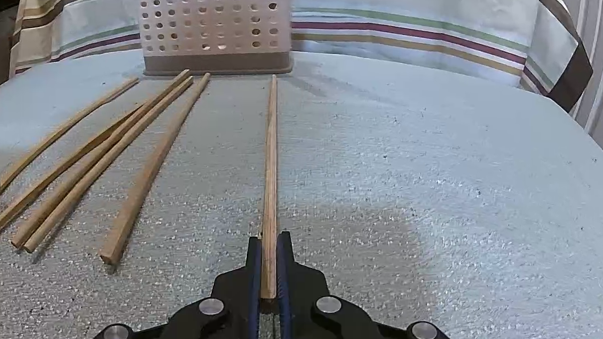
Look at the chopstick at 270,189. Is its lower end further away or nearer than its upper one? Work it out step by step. Ends: lower 268,303; upper 272,76
Axis, upper to lower (right, down, forward): x=0.07, y=0.60, z=-0.80
Result: nearer
